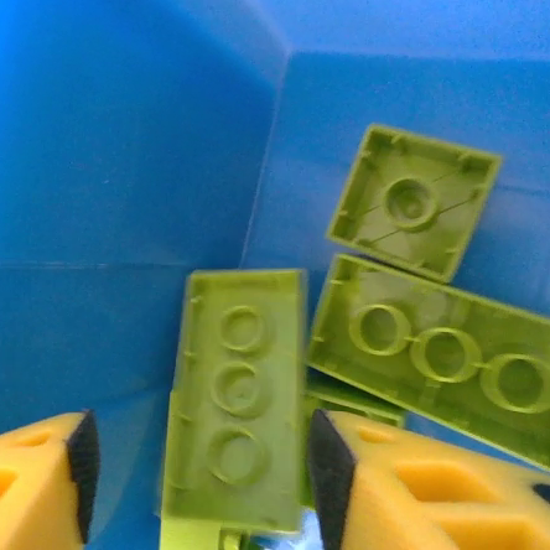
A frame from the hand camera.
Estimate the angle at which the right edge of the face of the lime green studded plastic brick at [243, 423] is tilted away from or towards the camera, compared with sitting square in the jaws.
23° towards.
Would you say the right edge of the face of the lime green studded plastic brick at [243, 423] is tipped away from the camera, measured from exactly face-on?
No.
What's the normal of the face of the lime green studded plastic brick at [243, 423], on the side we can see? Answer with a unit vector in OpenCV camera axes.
(-0.25, -0.14, -0.96)
